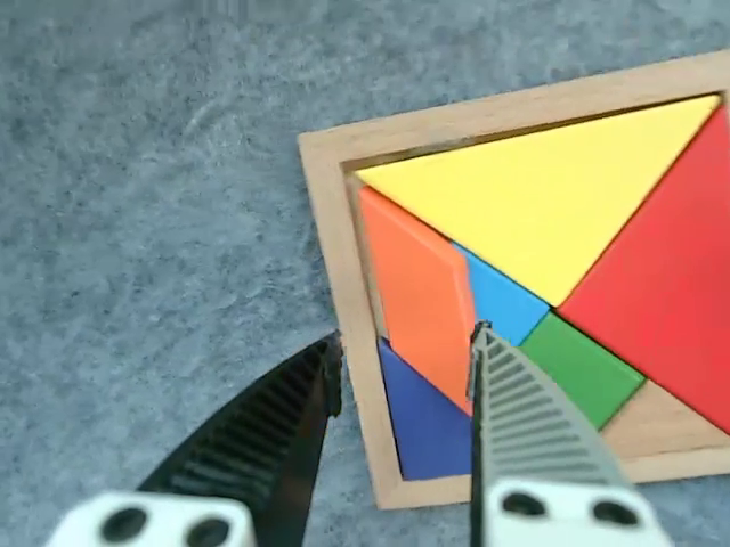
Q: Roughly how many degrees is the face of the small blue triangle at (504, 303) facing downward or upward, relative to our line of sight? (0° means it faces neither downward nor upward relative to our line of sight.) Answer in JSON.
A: {"direction": "down", "degrees": 18}
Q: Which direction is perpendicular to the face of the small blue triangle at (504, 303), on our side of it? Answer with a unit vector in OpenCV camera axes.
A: [-0.11, 0.26, -0.96]
